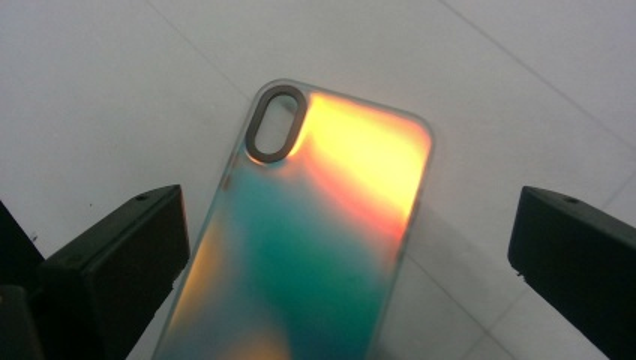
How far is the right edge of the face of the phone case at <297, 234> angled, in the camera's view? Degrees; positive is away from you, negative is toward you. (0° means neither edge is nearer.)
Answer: -7
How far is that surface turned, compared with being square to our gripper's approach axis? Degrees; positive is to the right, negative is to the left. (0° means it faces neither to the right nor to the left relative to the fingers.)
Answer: -5
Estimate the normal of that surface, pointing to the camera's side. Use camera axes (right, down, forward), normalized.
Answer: (-0.07, -0.16, -0.98)
